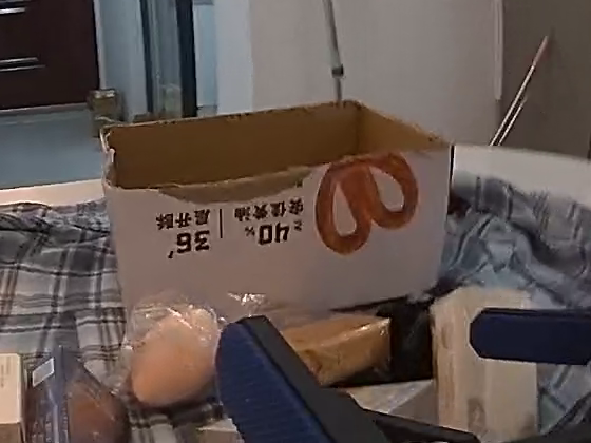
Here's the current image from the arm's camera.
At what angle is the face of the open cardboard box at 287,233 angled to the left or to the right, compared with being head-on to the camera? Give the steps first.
Normal (right, down, forward): x=0.31, y=0.34, z=-0.89
Result: To the right by 19 degrees
